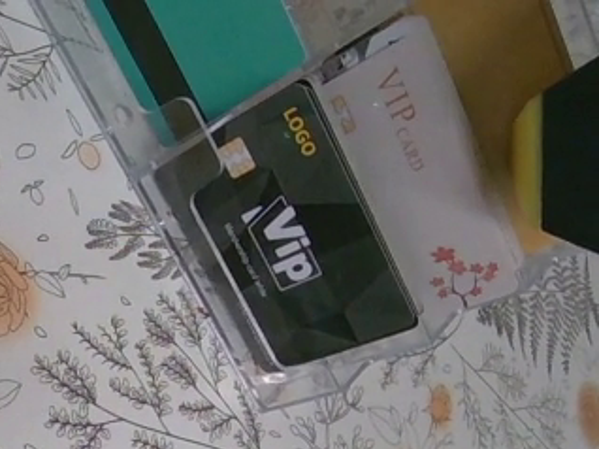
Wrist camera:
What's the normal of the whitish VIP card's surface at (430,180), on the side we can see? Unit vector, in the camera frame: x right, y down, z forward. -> [0.17, 0.12, -0.98]
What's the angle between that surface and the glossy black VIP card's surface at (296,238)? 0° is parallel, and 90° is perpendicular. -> 21°
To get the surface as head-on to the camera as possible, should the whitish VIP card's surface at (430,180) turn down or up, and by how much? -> turn it up by 5°
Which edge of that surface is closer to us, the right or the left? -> left
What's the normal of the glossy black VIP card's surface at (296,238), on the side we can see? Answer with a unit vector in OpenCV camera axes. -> [-0.15, 0.29, -0.94]
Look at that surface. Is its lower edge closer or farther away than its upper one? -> farther away
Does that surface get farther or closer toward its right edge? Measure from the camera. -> closer
